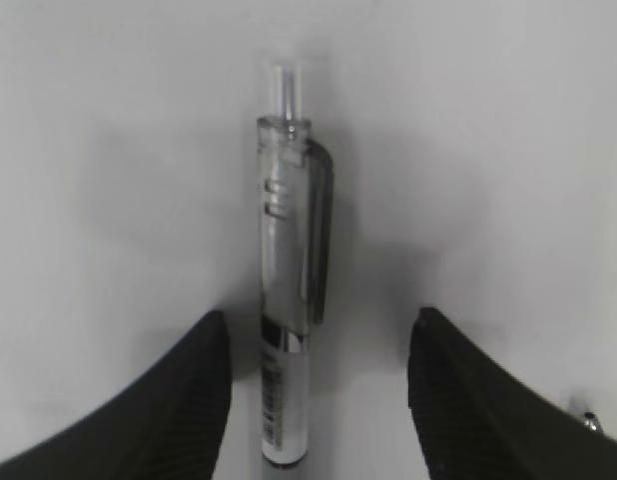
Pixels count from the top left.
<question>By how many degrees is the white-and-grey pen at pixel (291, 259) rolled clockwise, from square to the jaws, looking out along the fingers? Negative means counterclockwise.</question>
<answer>2</answer>
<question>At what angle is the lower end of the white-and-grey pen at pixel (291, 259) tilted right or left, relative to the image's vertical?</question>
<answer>Left by 1°</answer>
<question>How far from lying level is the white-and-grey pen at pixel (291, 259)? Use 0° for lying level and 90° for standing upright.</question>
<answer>3°</answer>
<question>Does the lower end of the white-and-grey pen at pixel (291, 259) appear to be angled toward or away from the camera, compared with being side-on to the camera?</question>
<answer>Away from the camera</answer>
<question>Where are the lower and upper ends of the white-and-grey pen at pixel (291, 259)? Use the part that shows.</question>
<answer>(286, 467) and (295, 65)</answer>
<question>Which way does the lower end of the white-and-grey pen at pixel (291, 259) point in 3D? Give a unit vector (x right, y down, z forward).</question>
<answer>[-0.03, 0.94, 0.35]</answer>
